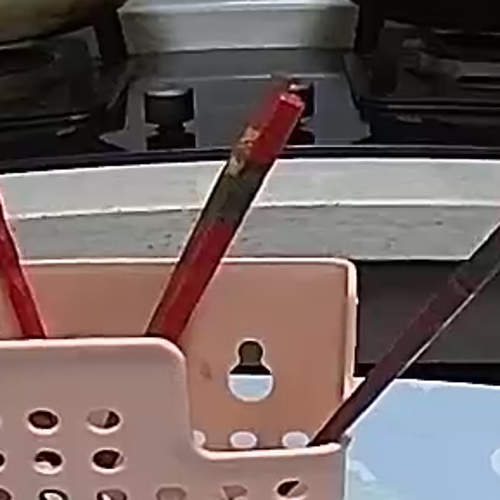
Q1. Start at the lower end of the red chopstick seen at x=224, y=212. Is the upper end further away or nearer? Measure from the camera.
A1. Nearer.

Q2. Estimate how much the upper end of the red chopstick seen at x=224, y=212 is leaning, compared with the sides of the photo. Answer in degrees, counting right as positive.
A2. 28

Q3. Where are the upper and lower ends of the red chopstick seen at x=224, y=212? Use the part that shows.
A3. x=292, y=86 and x=158, y=339

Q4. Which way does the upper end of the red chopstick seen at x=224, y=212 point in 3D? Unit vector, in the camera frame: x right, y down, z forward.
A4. x=0.44, y=-0.81, z=-0.38

